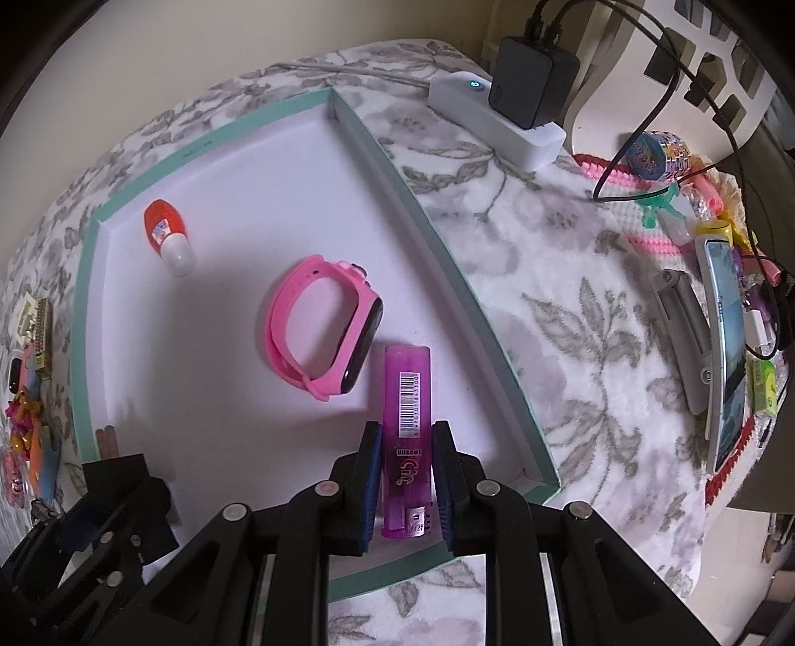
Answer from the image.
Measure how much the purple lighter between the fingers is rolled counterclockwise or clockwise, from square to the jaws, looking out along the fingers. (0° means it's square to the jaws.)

0°.

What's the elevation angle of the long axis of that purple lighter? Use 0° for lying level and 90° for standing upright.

0°.

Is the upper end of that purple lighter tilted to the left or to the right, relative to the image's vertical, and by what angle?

0°.

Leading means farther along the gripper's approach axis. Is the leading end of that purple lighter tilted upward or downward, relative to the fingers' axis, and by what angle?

Up by 61°.

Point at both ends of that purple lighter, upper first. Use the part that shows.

column 406, row 345 and column 407, row 538

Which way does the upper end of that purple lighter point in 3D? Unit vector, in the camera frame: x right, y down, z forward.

(0.00, -0.94, 0.33)

